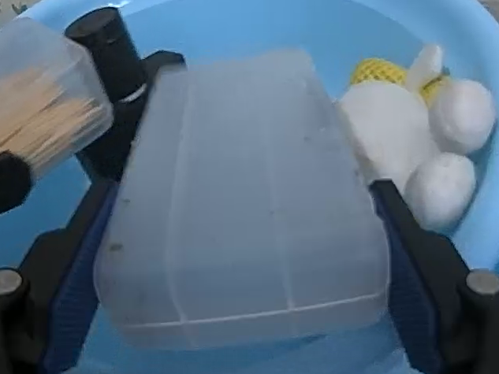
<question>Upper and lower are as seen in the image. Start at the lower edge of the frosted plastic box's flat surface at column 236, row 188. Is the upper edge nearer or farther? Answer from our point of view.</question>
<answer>Farther.</answer>
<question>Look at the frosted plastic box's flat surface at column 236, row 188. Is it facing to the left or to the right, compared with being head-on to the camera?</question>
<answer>To the left.</answer>
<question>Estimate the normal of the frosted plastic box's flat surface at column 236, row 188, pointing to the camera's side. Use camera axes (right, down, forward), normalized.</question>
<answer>x=-0.14, y=-0.77, z=-0.63</answer>
